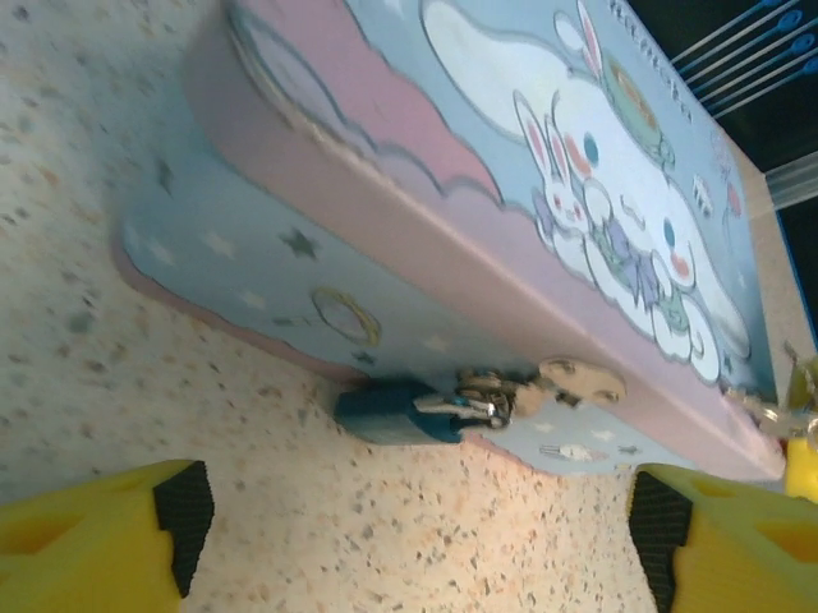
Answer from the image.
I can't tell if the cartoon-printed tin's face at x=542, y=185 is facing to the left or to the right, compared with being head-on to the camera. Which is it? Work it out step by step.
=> Normal (right, down, forward): x=0.63, y=-0.27, z=-0.73
Result: To the right.
